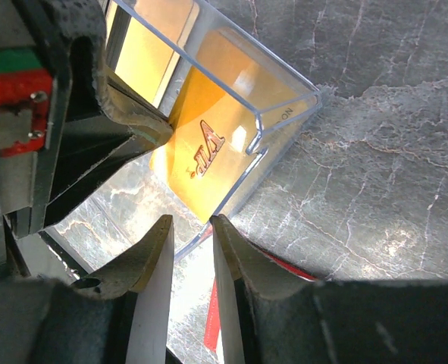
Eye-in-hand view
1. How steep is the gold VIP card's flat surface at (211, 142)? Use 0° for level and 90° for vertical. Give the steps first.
Normal (right, down, forward): [-0.52, 0.35, -0.78]
Up: [-0.54, 0.32, -0.78]
Result: 2°
